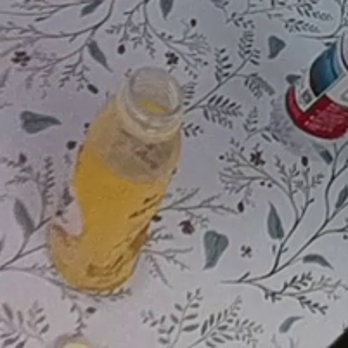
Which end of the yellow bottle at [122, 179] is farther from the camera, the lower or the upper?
lower

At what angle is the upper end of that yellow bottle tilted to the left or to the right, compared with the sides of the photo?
right by 17°

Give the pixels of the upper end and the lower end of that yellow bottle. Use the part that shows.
[160, 69] and [91, 294]

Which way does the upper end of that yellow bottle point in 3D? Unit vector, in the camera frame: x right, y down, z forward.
(0.27, -0.58, -0.77)

